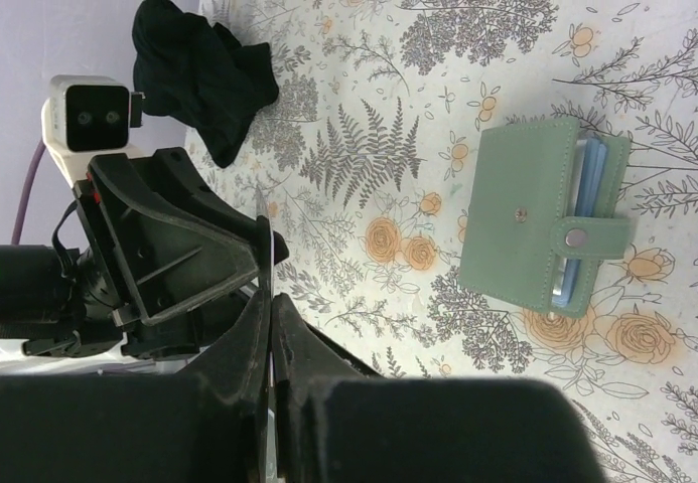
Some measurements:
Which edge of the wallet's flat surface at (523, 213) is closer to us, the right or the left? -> right
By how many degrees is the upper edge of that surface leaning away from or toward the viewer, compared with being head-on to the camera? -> away by 6 deg
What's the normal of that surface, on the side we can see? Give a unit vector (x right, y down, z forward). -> [-0.90, -0.05, -0.43]
